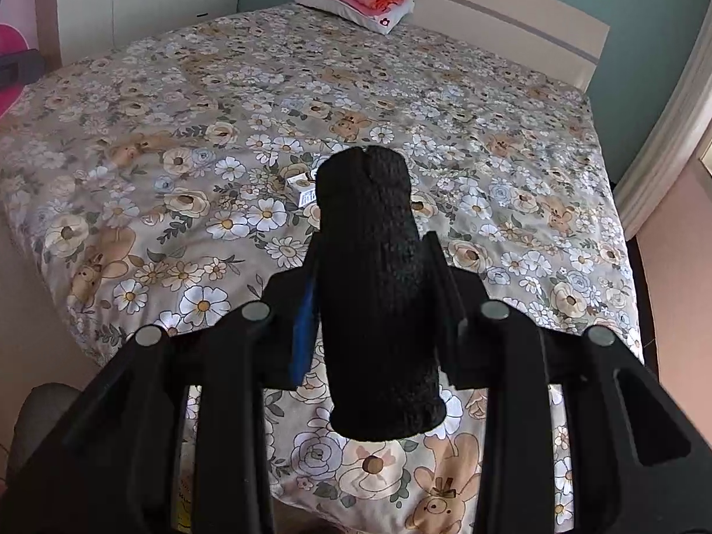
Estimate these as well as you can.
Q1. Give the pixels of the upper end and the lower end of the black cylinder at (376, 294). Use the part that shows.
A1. (360, 147) and (393, 439)

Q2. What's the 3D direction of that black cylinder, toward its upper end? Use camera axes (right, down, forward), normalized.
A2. x=-0.09, y=-0.98, z=0.15

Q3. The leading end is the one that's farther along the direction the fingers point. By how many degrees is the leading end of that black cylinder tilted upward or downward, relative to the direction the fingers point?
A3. up by 49 deg

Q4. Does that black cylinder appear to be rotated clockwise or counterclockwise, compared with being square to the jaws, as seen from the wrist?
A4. CCW

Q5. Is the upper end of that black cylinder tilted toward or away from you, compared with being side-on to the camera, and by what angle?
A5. away by 5 deg

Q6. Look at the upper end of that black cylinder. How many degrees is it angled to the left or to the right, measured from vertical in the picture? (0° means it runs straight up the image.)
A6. left by 6 deg

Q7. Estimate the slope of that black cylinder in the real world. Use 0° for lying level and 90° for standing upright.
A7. 27 deg

